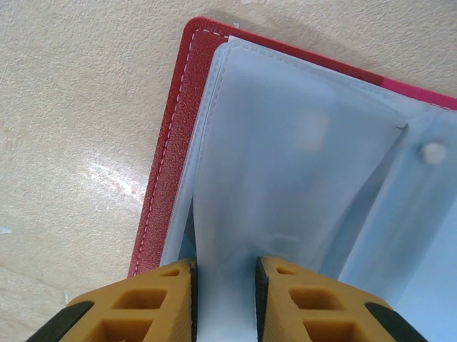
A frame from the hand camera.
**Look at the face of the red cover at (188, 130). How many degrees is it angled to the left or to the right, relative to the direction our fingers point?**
Left by 6 degrees

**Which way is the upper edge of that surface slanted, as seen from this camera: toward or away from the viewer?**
Toward

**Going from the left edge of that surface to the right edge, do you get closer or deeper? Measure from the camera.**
Closer

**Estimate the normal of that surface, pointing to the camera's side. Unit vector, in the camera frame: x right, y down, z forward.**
[-0.10, 0.27, -0.96]

